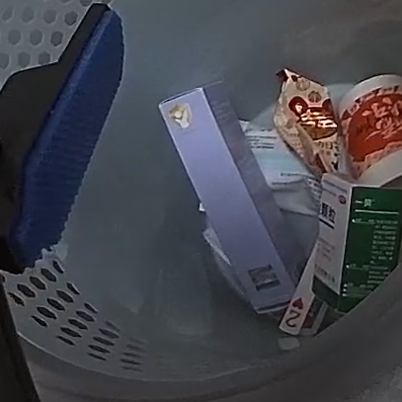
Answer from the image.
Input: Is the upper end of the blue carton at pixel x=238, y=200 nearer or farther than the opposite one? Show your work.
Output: Ends: upper x=195, y=89; lower x=284, y=309
Axis, lower to upper (right, down, forward): [-0.34, -0.92, -0.18]
Result: nearer
